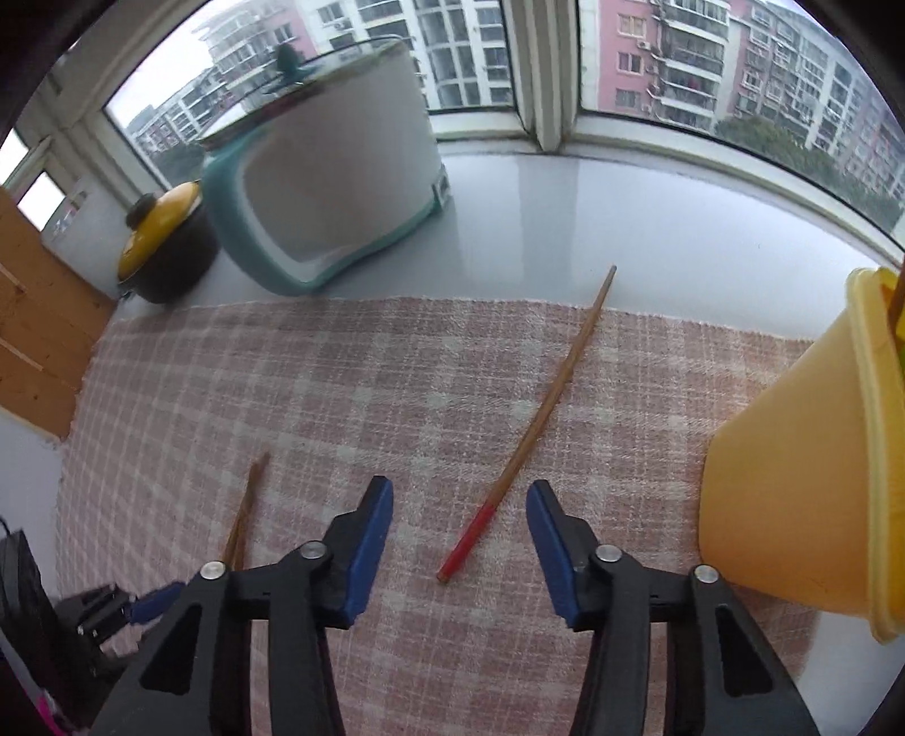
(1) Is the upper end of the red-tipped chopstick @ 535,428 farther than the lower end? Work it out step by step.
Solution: Ends: upper 616,266; lower 440,581
Axis, lower to upper (right, down, forward): (0.53, -0.80, 0.27)
Result: yes
